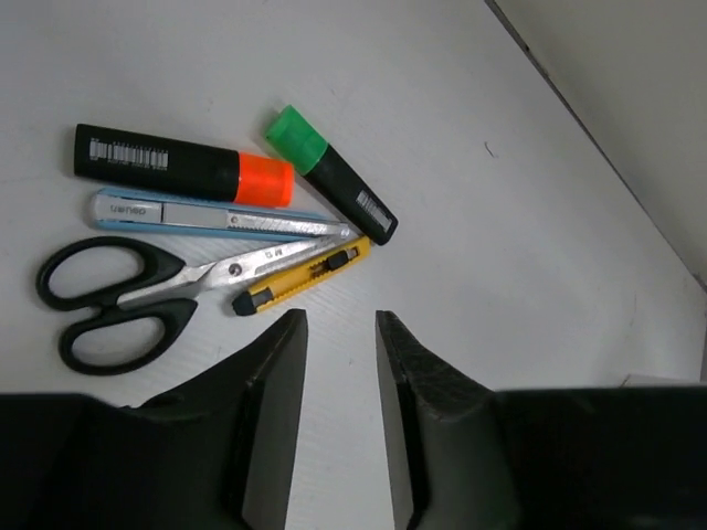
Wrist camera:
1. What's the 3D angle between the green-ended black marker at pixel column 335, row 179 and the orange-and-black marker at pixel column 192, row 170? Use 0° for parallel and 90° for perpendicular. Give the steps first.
Ends: upper column 275, row 118; lower column 391, row 236
Axis, lower to upper (right, down, forward): (-0.65, -0.59, -0.49)
Other ends: right column 293, row 188; left column 74, row 150
Other axis, left to right: (0.85, 0.07, 0.53)
Result: 32 degrees
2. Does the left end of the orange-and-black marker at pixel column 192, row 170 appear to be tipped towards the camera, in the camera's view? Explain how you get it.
Ends: left column 74, row 150; right column 293, row 188
Axis, right to left (right, down, forward): (-0.85, -0.07, -0.53)
Result: yes
